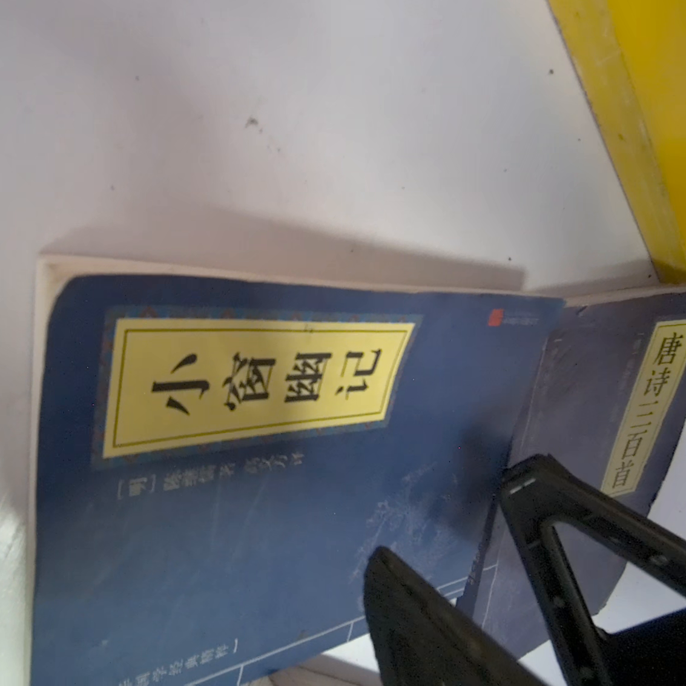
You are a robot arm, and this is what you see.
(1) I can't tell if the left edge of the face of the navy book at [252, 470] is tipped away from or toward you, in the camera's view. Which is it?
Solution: toward
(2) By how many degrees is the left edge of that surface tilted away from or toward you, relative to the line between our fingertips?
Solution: toward by 22 degrees
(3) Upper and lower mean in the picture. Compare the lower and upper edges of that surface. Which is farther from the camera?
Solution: lower
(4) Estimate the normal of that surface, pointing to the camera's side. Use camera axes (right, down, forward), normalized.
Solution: (0.69, 0.29, -0.66)
